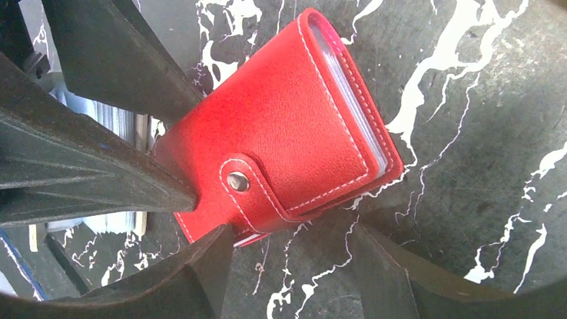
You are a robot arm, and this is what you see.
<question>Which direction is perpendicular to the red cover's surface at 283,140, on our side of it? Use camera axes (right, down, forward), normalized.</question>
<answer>[-0.53, 0.13, -0.84]</answer>
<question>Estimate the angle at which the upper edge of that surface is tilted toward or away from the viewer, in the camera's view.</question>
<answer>6 deg toward</answer>
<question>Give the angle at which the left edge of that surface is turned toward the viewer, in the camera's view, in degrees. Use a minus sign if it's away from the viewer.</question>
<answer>-32</answer>
